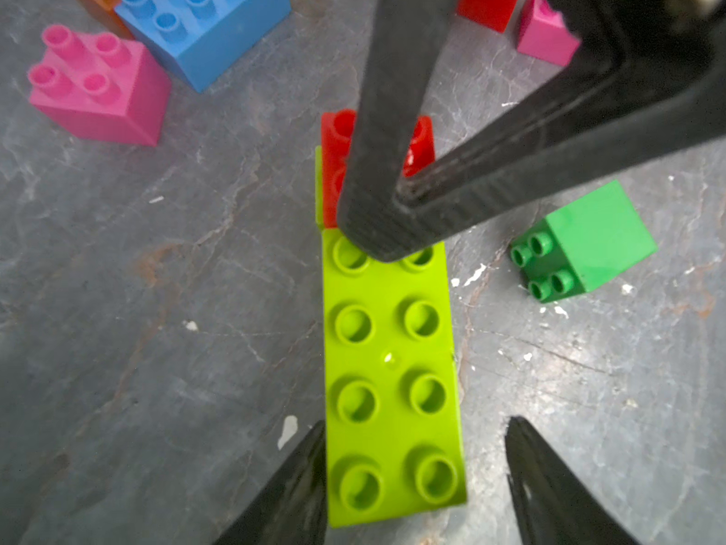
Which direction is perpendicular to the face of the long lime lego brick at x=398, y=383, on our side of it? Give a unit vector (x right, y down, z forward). [-0.08, -0.18, -0.98]
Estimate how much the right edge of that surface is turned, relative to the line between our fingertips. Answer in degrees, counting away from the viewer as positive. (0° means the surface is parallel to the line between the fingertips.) 6
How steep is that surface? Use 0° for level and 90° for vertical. 4 deg
